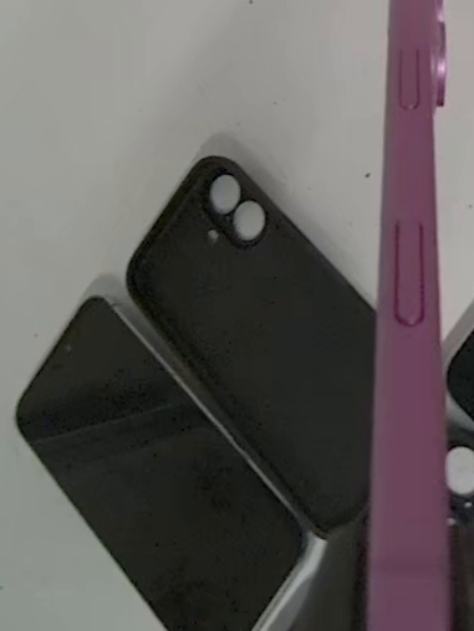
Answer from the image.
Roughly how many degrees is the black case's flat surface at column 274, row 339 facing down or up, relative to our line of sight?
1° up

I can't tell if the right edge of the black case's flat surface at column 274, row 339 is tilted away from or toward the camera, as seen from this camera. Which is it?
toward

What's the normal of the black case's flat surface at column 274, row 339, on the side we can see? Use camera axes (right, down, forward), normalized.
(-0.54, -0.04, -0.84)

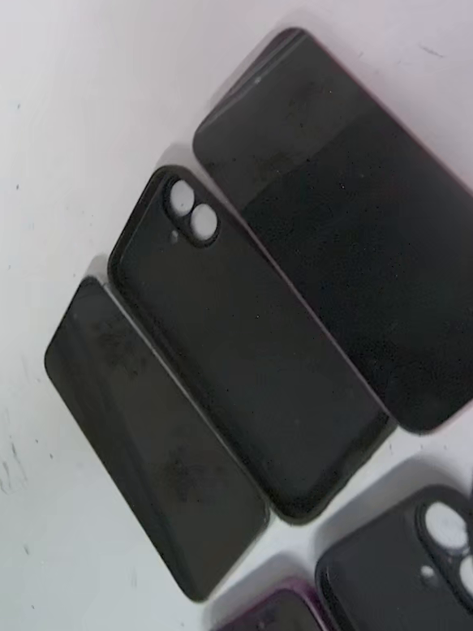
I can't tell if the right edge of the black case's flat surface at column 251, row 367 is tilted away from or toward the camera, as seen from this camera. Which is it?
toward

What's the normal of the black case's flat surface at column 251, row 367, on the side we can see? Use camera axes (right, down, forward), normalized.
(-0.55, 0.11, -0.83)

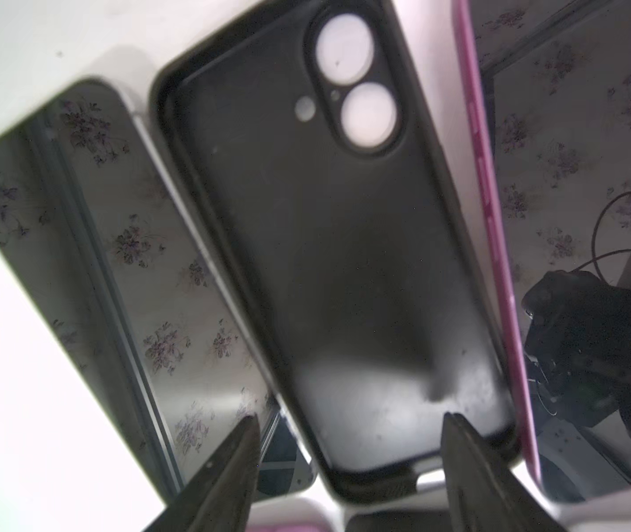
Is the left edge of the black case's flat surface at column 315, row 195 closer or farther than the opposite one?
farther

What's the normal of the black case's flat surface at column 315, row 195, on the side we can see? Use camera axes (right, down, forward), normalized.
(-0.18, 0.21, -0.96)

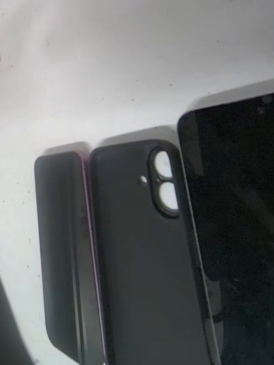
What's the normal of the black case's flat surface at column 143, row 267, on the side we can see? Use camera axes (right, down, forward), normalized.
(-0.65, 0.02, -0.76)

